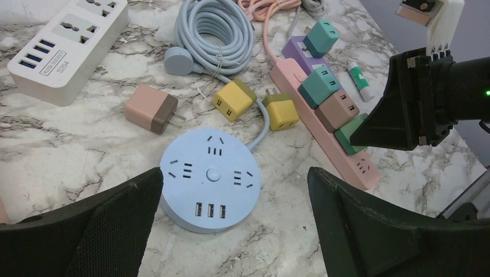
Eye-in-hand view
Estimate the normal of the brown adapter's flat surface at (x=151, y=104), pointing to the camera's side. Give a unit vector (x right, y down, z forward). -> (0.35, -0.45, -0.82)
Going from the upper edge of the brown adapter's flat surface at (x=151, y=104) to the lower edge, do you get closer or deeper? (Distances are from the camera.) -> closer
